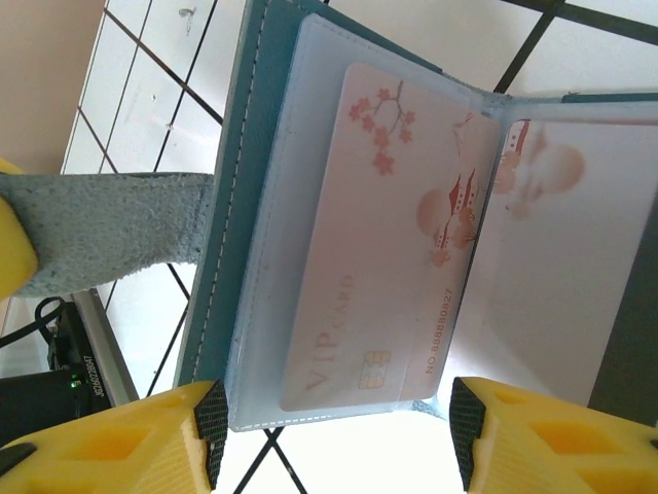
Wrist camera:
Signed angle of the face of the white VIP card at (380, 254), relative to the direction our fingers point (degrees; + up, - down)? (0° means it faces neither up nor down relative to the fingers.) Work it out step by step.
Normal (right, down, forward): x=0.50, y=0.23, z=-0.83
Fingers: x=0.00, y=-0.44, z=0.90
Result: 10
